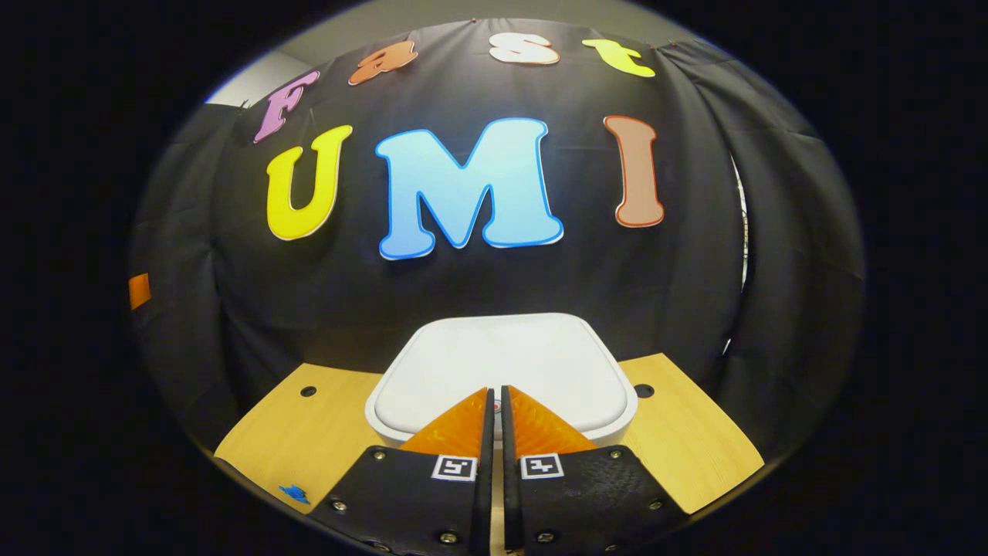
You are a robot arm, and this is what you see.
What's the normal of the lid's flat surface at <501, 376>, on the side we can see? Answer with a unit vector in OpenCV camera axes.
[-0.06, -0.97, -0.25]
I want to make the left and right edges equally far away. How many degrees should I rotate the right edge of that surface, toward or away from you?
turn it 4° away from me
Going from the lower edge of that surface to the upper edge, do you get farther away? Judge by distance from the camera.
yes
